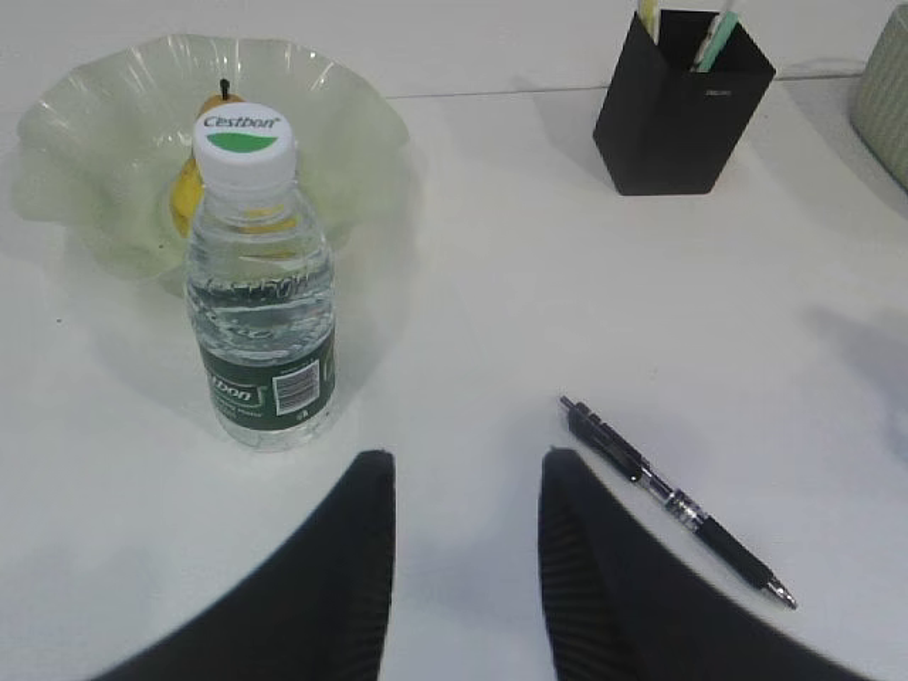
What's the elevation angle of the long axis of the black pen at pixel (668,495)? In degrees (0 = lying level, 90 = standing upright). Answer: 0 deg
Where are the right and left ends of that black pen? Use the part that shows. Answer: (795,607) and (558,400)
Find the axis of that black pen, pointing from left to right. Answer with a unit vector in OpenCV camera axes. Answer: (0.70, 0.63, -0.35)
